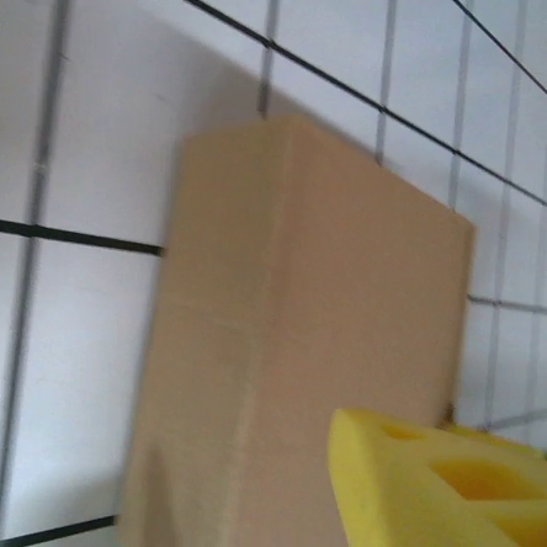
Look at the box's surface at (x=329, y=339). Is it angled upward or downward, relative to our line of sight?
Down.

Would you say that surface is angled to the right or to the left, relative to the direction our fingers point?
Right.

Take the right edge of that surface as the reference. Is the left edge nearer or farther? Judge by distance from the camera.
Nearer.

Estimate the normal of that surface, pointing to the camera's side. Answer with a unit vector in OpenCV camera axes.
x=0.77, y=0.08, z=-0.63

